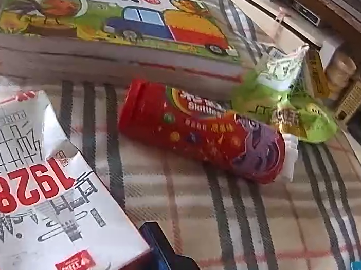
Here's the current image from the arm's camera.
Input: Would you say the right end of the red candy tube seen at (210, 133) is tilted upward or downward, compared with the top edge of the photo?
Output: Down
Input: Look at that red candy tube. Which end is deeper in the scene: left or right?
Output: Right
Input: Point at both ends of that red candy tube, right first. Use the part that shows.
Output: (293, 169) and (124, 101)
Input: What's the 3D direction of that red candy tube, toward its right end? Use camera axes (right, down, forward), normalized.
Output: [0.93, 0.34, 0.14]
